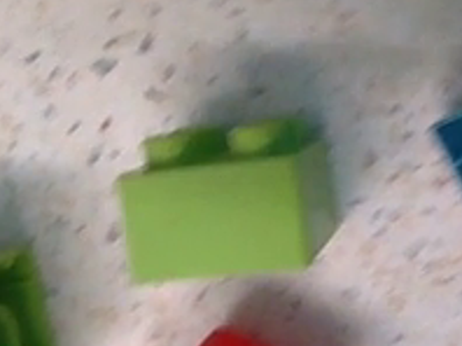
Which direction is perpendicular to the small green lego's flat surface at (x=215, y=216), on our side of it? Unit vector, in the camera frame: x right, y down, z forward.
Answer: (-0.26, 0.17, -0.95)
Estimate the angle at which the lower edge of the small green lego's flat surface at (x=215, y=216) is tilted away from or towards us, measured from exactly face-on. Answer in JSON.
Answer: {"direction": "away", "degrees": 13}
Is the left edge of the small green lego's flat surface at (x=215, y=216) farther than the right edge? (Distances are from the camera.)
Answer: Yes.
